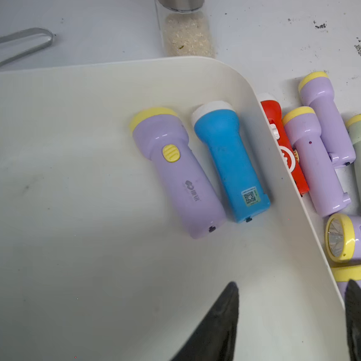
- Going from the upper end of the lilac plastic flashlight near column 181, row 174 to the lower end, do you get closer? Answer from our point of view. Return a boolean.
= true
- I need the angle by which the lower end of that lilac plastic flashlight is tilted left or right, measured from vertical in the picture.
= right by 28 degrees
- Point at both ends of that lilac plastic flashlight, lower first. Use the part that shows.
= column 212, row 231 and column 146, row 109
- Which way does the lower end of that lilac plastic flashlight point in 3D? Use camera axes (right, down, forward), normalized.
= x=0.43, y=0.83, z=-0.36
